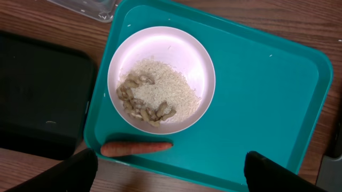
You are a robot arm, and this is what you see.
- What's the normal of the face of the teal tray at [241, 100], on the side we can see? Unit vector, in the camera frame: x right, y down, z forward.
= [0.05, 0.10, -0.99]
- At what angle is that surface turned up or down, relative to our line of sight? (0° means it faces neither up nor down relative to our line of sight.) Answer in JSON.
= {"direction": "down", "degrees": 8}
